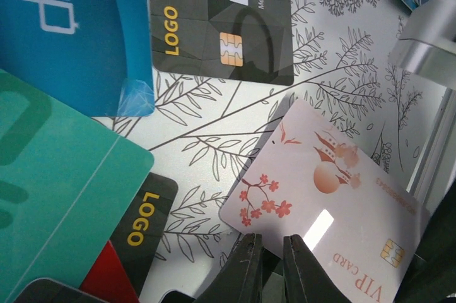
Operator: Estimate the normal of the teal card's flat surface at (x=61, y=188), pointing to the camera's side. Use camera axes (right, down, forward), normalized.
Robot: (0.42, -0.04, -0.91)
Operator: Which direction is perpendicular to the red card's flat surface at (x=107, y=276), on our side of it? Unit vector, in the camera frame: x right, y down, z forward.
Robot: (0.46, -0.02, -0.89)
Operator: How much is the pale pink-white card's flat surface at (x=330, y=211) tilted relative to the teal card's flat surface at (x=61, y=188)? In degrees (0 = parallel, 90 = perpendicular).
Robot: 13 degrees
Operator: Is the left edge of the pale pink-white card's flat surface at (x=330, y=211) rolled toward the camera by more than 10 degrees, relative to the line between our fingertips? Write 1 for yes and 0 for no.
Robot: 1
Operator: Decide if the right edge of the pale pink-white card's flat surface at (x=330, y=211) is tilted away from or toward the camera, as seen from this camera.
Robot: away
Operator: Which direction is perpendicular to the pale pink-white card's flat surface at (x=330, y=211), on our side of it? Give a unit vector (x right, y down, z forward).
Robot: (0.21, -0.11, -0.97)
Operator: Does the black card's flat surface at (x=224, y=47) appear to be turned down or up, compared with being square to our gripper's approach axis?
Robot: up
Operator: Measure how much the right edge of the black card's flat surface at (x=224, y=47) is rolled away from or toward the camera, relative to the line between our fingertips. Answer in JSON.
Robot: {"direction": "away", "degrees": 34}
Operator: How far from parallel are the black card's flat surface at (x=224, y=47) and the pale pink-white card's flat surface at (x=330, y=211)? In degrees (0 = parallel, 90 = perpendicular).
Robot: 14 degrees
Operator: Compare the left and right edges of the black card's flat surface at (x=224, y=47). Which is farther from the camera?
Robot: right
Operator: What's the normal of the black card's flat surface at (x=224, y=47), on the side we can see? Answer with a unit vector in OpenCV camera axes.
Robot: (0.42, -0.02, -0.91)
